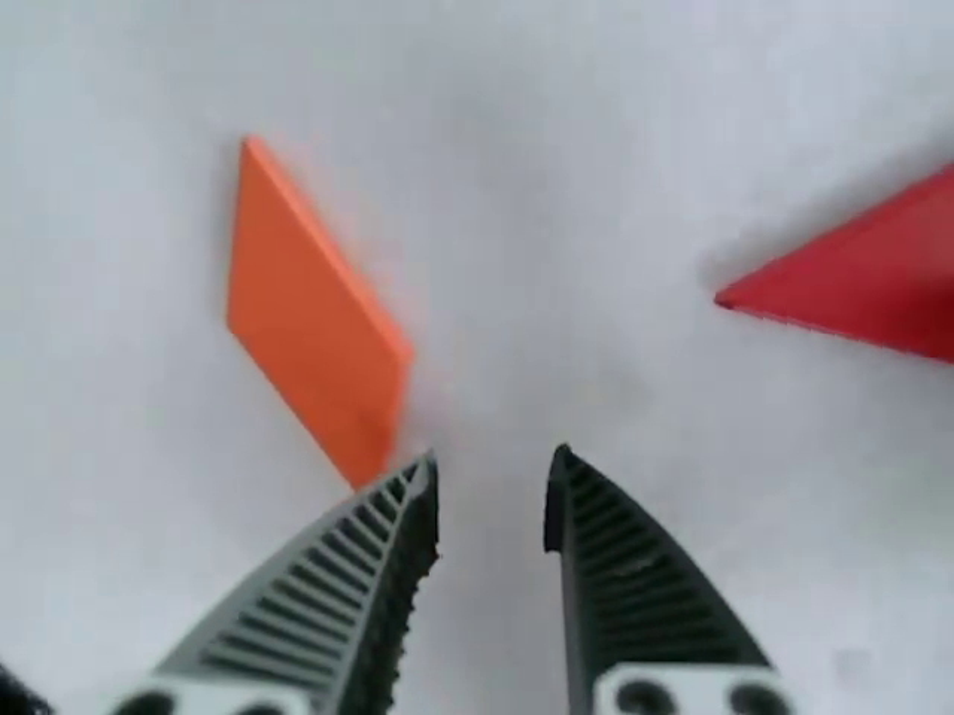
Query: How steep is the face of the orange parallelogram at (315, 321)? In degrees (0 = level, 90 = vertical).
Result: 7 degrees
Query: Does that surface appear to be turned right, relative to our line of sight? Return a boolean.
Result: false
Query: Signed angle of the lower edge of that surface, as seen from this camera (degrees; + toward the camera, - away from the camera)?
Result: -20
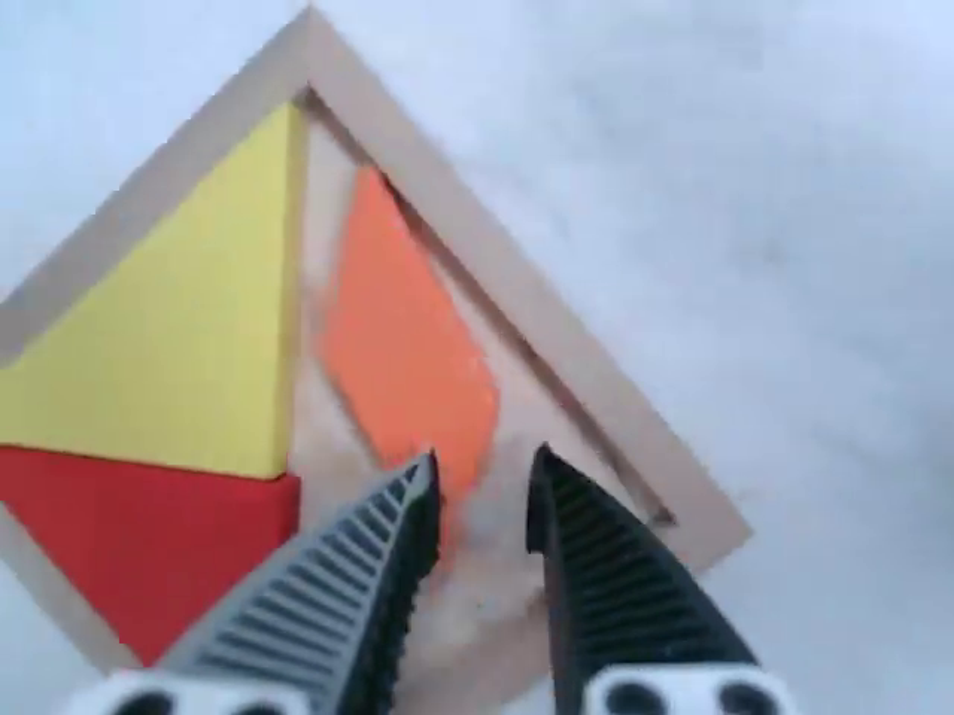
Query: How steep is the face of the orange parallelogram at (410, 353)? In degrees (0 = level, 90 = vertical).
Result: 2 degrees
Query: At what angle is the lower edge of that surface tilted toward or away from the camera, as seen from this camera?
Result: 6 degrees away from the camera
